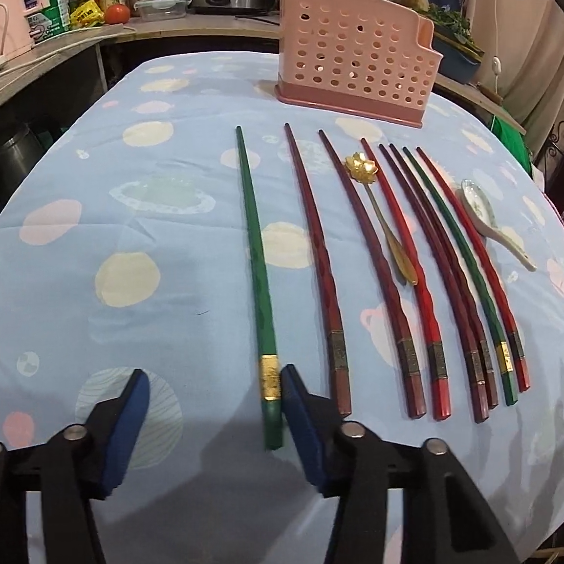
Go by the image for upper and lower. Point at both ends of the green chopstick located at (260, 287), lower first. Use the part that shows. (273, 449) and (237, 126)
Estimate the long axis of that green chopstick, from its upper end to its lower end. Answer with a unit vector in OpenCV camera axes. [0.13, 0.83, -0.54]
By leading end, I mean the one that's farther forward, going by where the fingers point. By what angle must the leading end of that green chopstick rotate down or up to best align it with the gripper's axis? turn it down by 44°
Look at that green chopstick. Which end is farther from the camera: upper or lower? the upper end
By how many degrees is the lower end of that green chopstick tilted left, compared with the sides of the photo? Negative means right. -6
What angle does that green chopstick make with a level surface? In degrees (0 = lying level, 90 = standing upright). 0°
